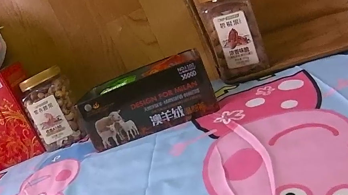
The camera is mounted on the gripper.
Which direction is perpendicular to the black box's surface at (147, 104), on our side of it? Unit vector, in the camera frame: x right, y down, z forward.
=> (0.02, 0.27, -0.96)
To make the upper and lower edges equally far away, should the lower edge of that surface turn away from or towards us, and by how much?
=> Turn it 17 deg towards us
